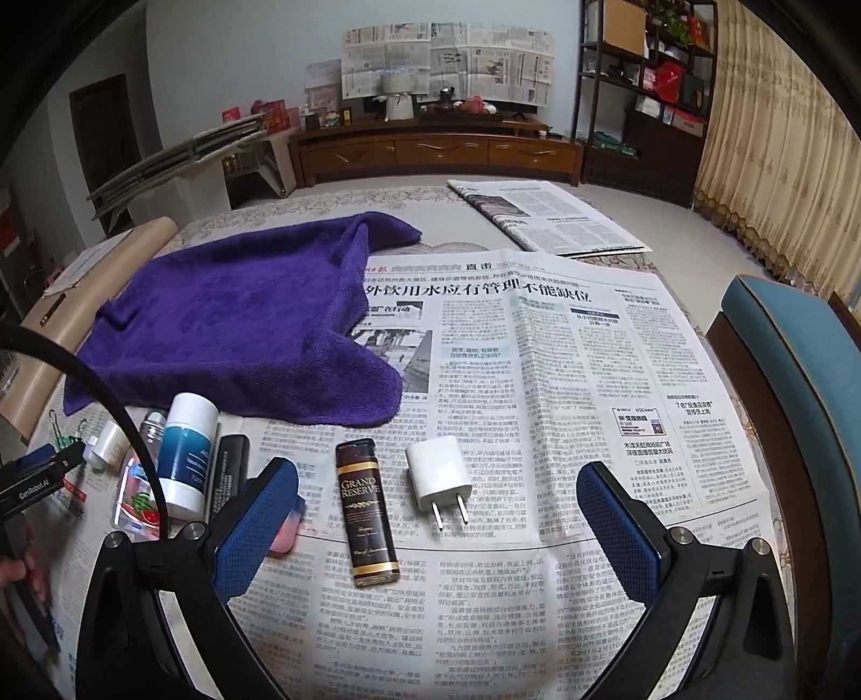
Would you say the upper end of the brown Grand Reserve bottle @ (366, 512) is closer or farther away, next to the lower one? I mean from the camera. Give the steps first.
Ends: upper (355, 439); lower (380, 584)
Axis, lower to upper (right, down, forward): (-0.23, -0.70, 0.68)
Result: farther away
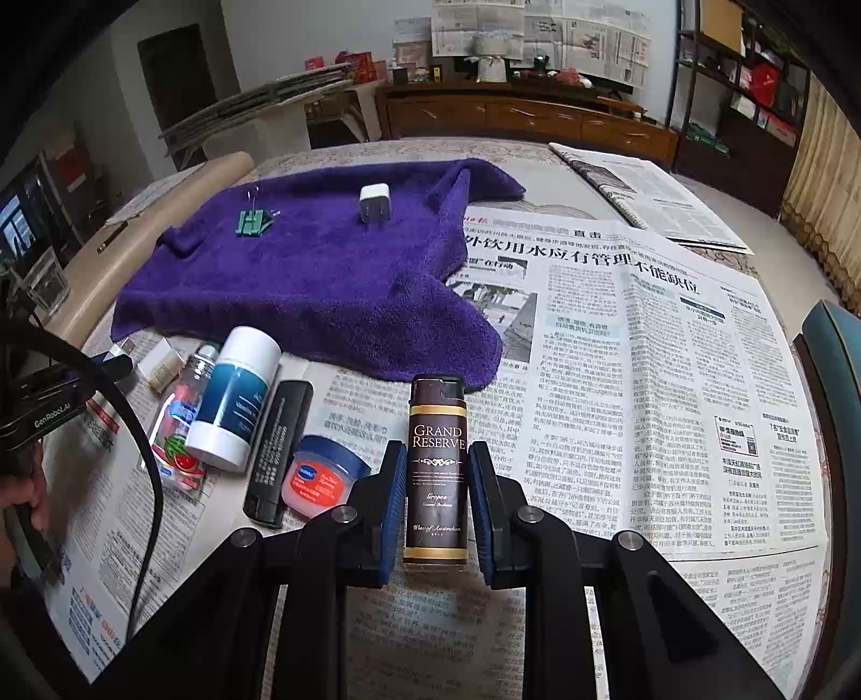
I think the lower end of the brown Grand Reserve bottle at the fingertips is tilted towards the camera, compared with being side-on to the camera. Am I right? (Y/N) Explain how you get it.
Ends: lower (434, 569); upper (439, 374)
Axis, upper to lower (right, down, forward): (-0.04, 0.82, -0.57)
Result: Y
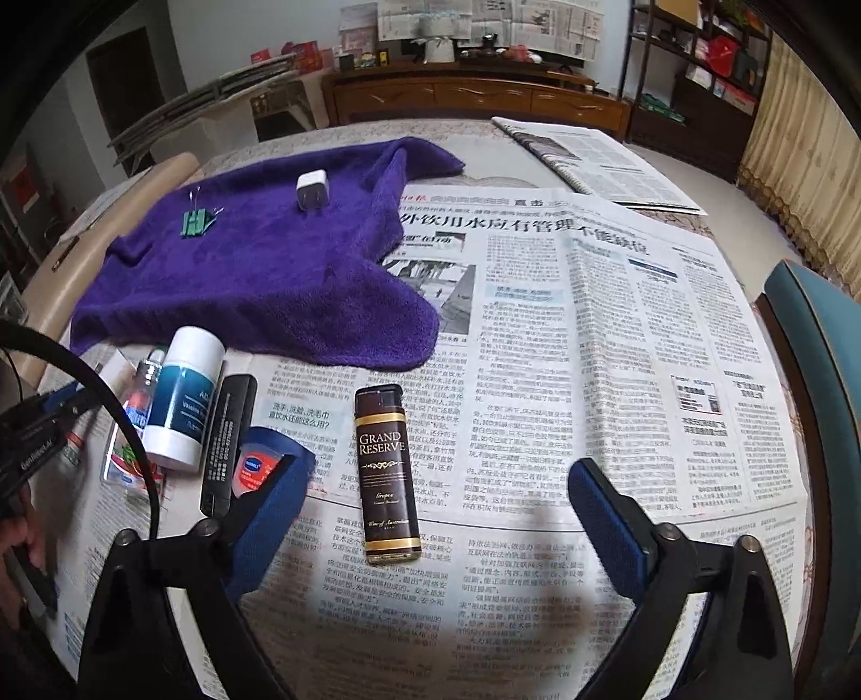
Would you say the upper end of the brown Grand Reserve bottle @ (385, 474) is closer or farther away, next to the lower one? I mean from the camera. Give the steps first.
Ends: upper (377, 384); lower (396, 563)
Axis, lower to upper (right, down, forward): (-0.14, -0.82, 0.56)
Result: farther away
